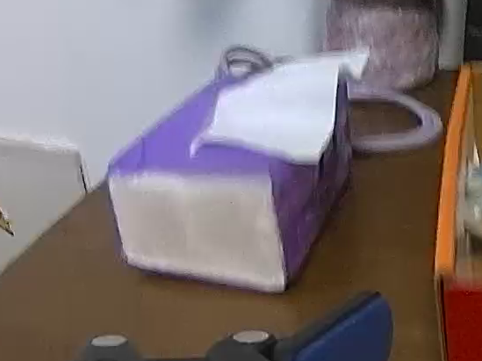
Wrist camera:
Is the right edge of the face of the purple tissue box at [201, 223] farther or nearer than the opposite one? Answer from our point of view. nearer
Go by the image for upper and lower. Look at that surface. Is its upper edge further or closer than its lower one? closer
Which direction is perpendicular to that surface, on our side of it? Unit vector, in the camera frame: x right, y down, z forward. (-0.38, 0.45, -0.81)
